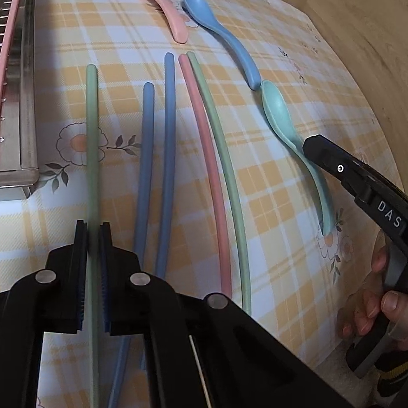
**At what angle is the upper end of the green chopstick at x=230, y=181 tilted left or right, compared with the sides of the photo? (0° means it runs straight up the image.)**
12 degrees left

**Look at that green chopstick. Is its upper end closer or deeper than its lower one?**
deeper

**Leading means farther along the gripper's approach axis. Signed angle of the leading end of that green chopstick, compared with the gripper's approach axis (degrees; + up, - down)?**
50

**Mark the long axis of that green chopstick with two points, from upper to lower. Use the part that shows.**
x=189, y=51 and x=247, y=315

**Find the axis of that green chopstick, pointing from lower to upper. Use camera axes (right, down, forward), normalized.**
x=-0.17, y=-0.96, z=0.22

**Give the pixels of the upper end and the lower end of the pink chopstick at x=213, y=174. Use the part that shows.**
x=181, y=54 and x=226, y=297

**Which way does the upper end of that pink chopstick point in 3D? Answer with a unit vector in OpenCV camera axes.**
x=-0.15, y=-0.96, z=0.24

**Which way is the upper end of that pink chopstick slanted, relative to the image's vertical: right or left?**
left

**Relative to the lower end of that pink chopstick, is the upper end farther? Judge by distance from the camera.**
yes

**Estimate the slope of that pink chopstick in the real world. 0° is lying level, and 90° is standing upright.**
0 degrees

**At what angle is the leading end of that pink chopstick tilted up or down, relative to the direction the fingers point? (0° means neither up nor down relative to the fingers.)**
49 degrees up

